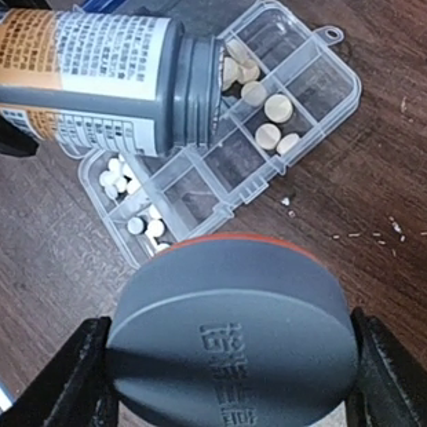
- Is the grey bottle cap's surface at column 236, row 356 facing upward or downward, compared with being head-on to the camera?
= downward
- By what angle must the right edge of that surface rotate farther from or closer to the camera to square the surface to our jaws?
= 0 degrees
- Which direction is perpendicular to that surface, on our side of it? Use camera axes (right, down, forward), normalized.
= [-0.04, 0.46, -0.89]
